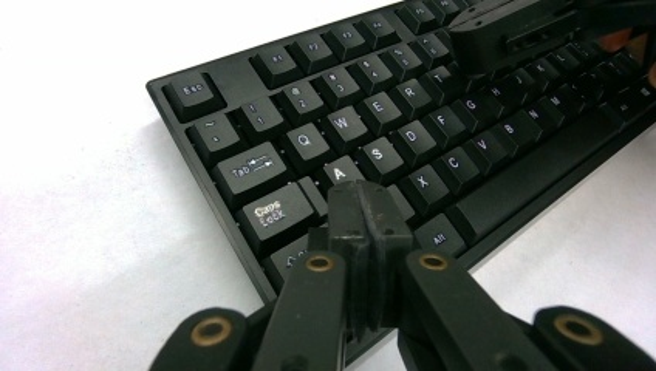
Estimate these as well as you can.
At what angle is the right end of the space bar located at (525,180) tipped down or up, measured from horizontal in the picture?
35° up.
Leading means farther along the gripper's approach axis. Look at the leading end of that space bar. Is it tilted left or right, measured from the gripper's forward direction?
Right.
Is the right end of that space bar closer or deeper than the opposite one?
Deeper.
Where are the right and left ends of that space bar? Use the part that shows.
(610,119) and (456,229)
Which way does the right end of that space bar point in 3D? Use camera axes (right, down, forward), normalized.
(0.82, -0.43, 0.38)
